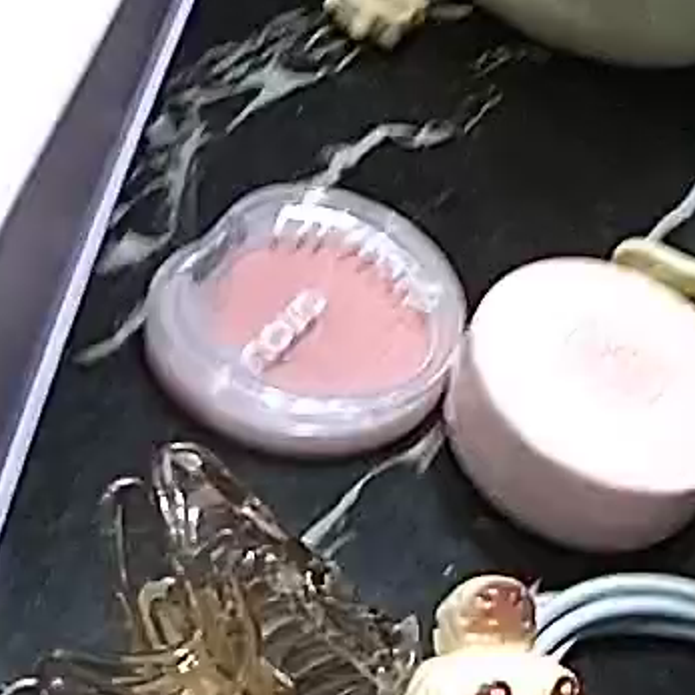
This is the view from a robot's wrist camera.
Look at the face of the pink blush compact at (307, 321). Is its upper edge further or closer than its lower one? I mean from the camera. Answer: Further.
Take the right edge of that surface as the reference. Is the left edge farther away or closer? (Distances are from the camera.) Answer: Closer.
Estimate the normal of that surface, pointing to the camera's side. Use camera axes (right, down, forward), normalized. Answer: [0.22, -0.62, -0.76]
